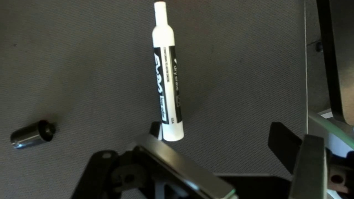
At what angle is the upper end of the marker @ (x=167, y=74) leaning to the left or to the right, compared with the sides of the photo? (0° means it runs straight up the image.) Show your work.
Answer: Ends: upper (x=160, y=1); lower (x=173, y=141)
Result: 5° to the left
